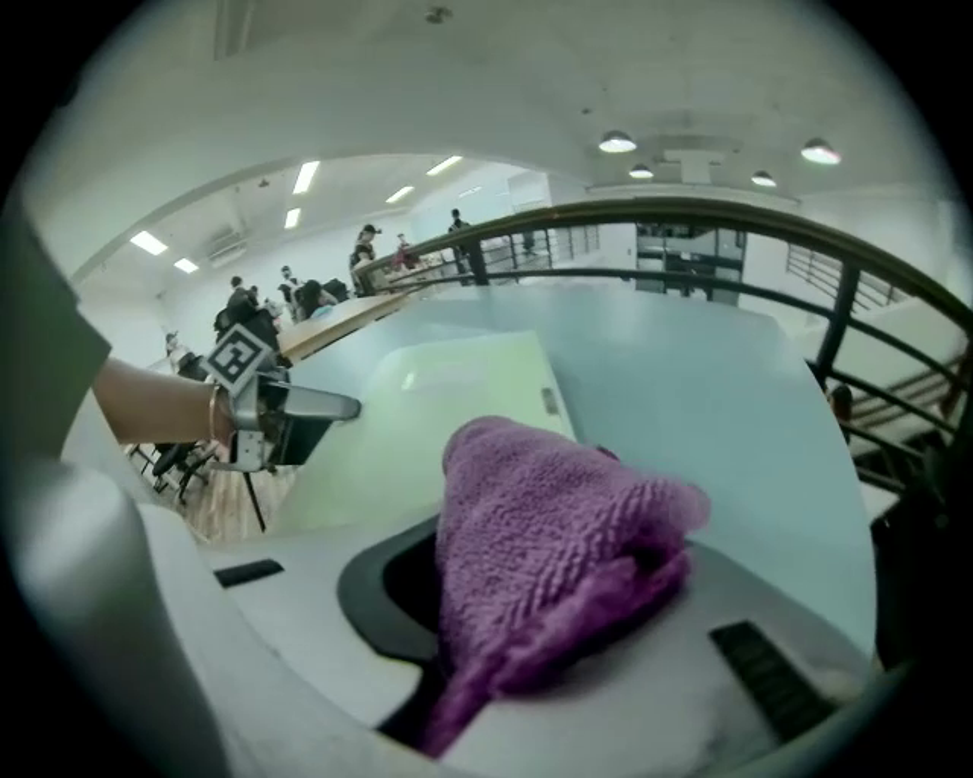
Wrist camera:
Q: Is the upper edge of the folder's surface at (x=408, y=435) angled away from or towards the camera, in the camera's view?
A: away
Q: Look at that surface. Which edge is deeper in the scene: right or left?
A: left
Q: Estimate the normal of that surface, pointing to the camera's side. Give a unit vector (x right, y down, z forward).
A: x=-0.21, y=-0.78, z=-0.59
